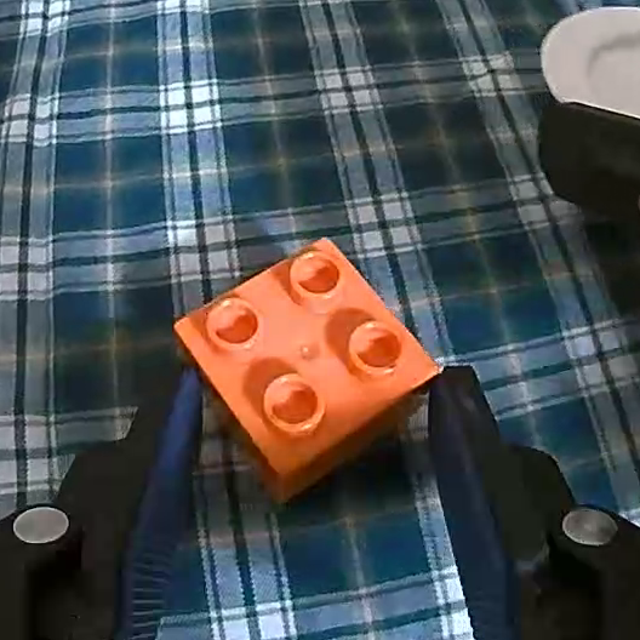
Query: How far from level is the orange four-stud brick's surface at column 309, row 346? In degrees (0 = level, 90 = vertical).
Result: 2°
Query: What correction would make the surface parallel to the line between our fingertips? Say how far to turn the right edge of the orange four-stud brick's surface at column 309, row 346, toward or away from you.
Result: turn it toward me by 1°
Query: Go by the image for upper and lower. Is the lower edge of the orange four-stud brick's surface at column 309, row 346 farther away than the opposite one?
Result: no
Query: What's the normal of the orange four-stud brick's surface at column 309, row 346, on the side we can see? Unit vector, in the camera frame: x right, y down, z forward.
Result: (0.05, -0.40, -0.91)
